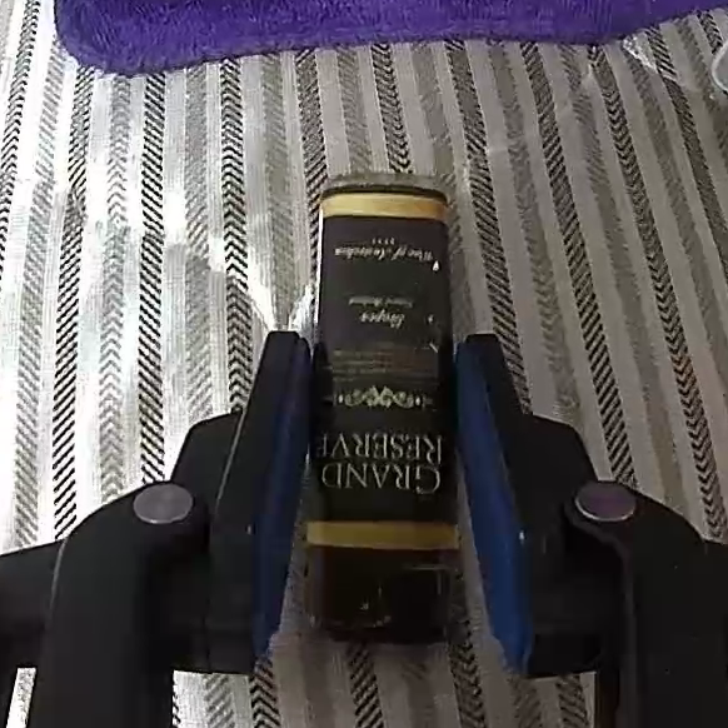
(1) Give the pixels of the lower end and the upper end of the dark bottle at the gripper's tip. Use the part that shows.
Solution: 379,643 and 390,175
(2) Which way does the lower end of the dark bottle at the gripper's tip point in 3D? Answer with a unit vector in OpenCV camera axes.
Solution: [-0.03, 0.97, -0.25]
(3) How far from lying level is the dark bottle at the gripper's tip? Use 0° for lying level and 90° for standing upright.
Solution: 1 degree
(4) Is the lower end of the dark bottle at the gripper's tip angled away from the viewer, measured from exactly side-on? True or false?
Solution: false
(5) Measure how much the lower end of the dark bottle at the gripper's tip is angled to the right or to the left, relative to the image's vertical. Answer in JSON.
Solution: {"direction": "left", "degrees": 1}
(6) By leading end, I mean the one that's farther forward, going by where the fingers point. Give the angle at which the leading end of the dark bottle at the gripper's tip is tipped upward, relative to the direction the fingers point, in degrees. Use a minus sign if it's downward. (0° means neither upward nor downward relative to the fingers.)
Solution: 45
